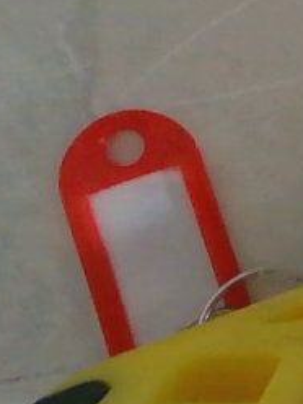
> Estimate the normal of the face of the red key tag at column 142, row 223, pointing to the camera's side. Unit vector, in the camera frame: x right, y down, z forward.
x=-0.21, y=0.01, z=-0.98
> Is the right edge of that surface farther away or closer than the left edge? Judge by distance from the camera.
Closer.
